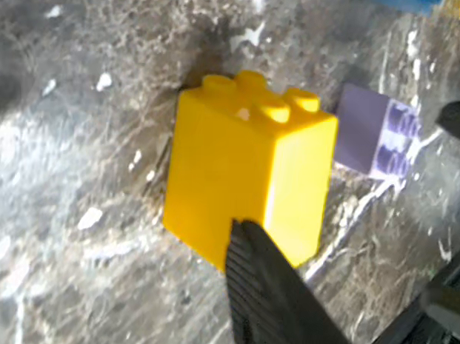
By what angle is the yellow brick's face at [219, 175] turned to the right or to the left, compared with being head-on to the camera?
37° left.
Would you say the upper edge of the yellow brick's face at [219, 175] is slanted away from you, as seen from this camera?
No.
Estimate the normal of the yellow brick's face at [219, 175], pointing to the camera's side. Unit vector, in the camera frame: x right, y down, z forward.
(-0.57, 0.25, -0.78)
